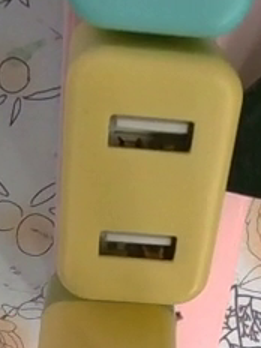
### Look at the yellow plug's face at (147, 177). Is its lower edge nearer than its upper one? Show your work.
Normal (right, down, forward): (0.01, 0.36, -0.93)
Result: no

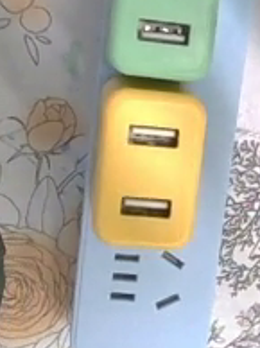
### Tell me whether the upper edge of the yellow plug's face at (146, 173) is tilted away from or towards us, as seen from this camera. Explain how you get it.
Normal (right, down, forward): (0.06, 0.20, -0.98)
Result: towards us

